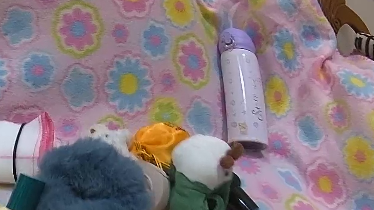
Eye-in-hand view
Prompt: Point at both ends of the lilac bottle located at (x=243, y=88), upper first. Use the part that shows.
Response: (x=232, y=28) and (x=249, y=149)

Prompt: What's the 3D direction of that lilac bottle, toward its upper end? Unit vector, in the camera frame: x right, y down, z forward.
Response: (-0.01, -0.92, 0.38)

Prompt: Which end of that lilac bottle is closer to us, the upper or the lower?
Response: Lower.

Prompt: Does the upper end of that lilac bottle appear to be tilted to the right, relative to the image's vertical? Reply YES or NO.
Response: NO

